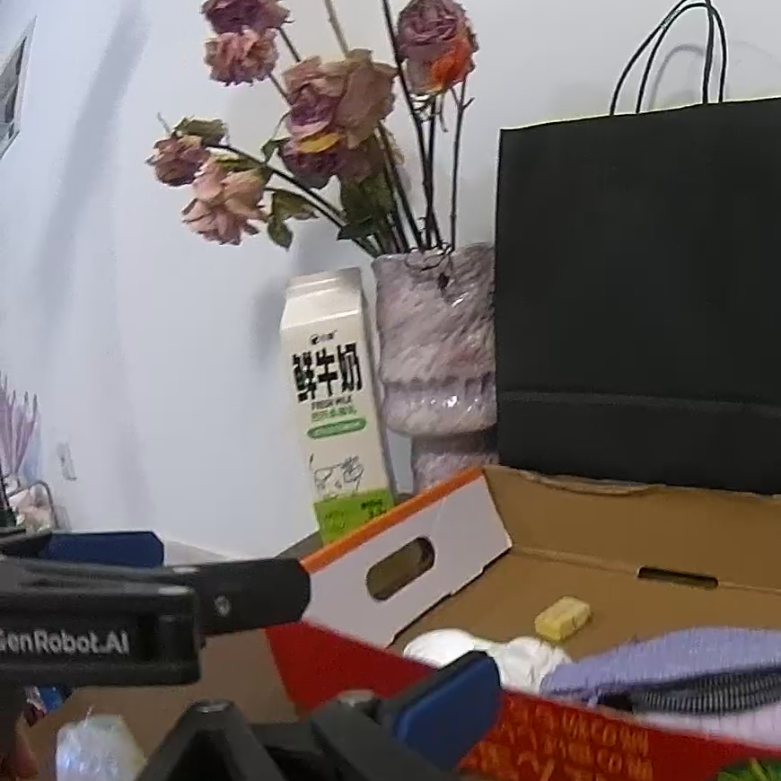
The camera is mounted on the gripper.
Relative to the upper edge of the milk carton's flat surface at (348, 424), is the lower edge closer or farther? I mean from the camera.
Farther.
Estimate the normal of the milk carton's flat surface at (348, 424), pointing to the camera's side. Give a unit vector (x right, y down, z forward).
(-0.06, 0.16, -0.99)
